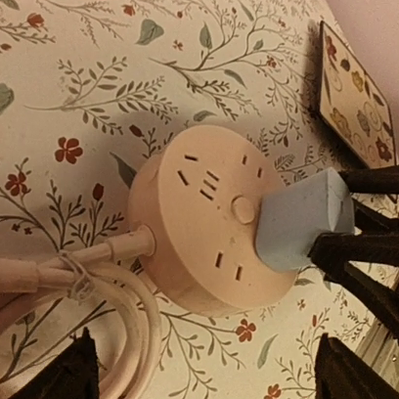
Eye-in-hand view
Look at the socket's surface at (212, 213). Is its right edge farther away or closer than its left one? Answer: Farther away.
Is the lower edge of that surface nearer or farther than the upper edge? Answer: Nearer.
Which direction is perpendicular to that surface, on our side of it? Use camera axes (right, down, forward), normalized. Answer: (0.61, -0.33, -0.72)
